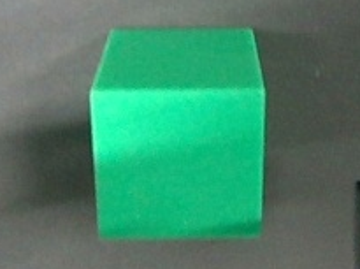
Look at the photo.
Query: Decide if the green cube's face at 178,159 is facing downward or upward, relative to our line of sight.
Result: Down
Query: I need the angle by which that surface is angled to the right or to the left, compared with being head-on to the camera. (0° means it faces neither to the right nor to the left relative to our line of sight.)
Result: 3° left
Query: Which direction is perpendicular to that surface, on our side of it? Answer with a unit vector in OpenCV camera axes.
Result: [-0.05, 0.44, -0.90]
